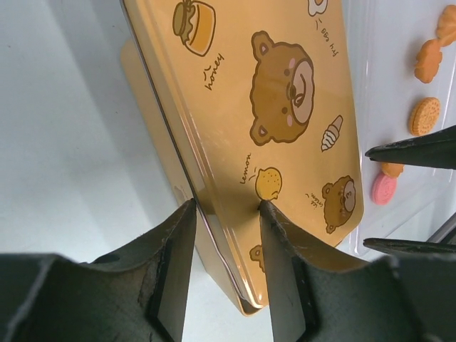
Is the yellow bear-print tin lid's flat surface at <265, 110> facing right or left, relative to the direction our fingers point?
Right.
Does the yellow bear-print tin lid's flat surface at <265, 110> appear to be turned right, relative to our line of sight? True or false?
True.
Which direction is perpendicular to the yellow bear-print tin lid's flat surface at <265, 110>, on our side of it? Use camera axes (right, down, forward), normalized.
[0.52, 0.25, -0.82]
